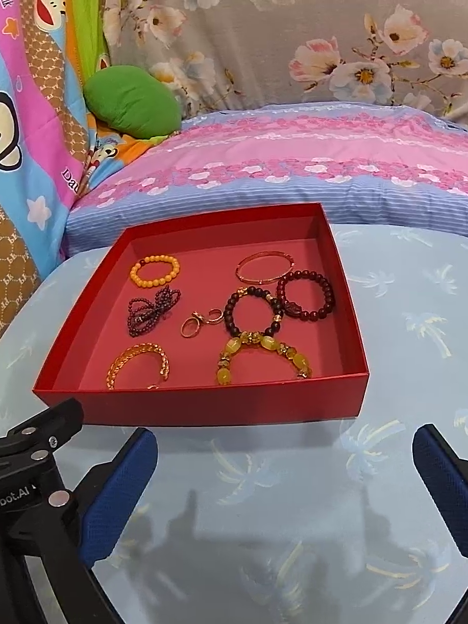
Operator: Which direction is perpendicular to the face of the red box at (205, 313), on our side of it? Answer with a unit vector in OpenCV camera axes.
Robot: x=-0.19, y=-0.73, z=-0.66
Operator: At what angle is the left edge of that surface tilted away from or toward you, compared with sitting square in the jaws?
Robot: away by 4°
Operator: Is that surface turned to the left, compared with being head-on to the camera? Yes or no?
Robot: yes
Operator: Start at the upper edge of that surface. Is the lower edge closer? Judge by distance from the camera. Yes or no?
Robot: yes
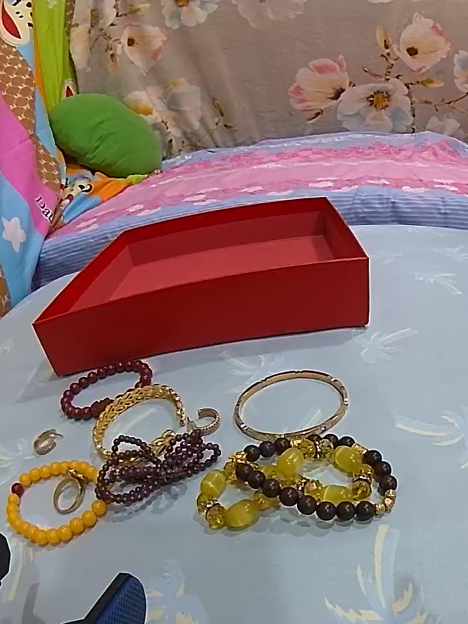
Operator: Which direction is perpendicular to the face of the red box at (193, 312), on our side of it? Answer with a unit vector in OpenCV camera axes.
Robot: x=-0.05, y=0.46, z=-0.88
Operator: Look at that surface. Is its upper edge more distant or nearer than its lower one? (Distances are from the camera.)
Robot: nearer
